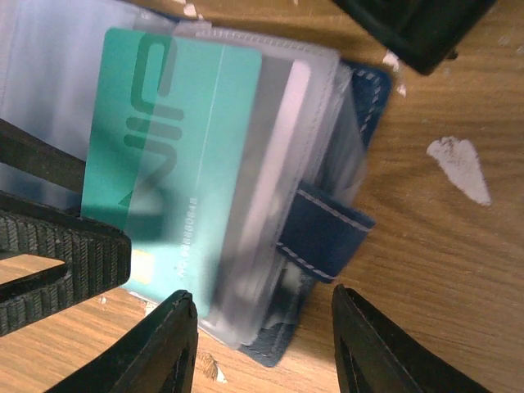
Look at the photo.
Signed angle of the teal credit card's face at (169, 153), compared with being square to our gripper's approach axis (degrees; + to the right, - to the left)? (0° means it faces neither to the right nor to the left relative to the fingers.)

-16

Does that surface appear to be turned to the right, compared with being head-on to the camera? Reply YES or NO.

NO

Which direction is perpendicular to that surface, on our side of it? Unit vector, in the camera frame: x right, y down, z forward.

[-0.27, 0.10, -0.96]

